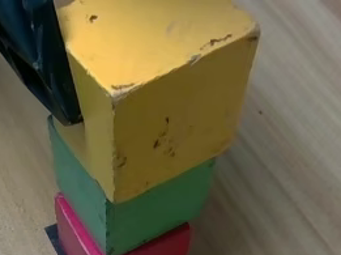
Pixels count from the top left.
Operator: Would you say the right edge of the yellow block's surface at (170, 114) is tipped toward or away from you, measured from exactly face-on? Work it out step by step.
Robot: Normal (right, down, forward): [0.55, 0.53, -0.64]
Result: away from me
